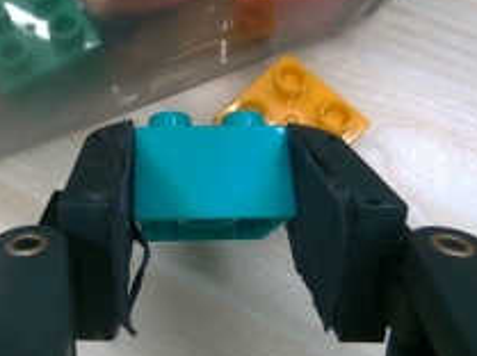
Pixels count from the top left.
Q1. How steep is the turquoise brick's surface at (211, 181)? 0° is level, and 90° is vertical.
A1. 3 degrees

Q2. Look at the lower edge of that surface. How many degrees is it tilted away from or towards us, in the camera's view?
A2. towards by 16 degrees

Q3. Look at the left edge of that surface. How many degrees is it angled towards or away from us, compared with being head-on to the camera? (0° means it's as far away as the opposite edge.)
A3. towards by 6 degrees

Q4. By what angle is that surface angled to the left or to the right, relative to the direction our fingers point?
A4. right by 1 degree

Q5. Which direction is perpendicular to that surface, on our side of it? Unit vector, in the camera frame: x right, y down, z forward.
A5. (0.15, -0.28, -0.95)

